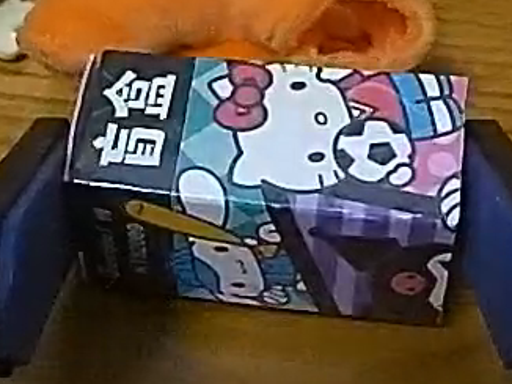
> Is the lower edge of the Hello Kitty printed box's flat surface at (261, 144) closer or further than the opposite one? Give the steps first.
Normal (right, down, forward): (-0.04, -0.52, -0.85)
Result: Closer
